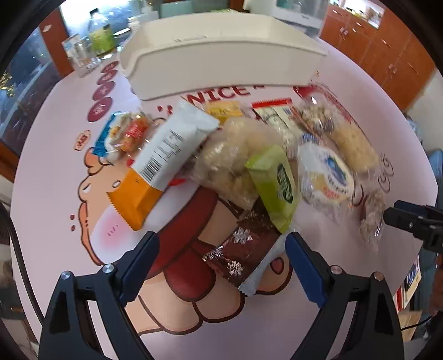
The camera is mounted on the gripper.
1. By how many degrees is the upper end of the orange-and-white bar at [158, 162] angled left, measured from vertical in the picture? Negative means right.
-35
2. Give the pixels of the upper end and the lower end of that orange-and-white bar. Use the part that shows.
[201, 107] and [121, 222]
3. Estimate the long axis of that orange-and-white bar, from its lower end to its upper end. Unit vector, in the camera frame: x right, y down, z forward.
(0.59, -0.81, 0.05)
